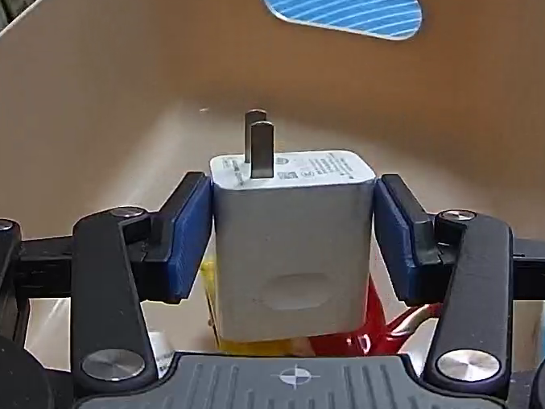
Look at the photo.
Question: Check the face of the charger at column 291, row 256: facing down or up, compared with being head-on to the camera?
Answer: down

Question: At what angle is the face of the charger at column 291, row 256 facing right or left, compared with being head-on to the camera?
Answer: 11° right

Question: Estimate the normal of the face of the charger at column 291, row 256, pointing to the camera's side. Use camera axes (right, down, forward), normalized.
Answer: (0.13, 0.47, -0.87)

